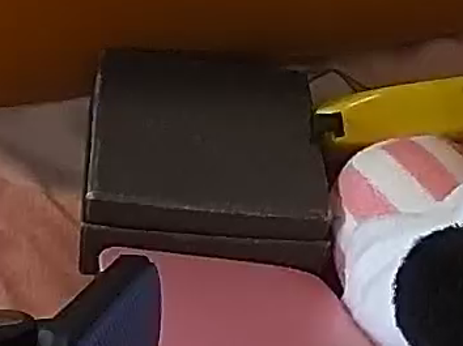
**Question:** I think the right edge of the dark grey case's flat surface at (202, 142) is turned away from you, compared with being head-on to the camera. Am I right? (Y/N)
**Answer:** Y

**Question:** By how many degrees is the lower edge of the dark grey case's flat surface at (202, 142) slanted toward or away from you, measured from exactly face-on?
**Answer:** toward by 46 deg

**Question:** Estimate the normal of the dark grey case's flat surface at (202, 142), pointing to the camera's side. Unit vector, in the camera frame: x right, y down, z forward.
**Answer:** x=0.15, y=-0.69, z=-0.71

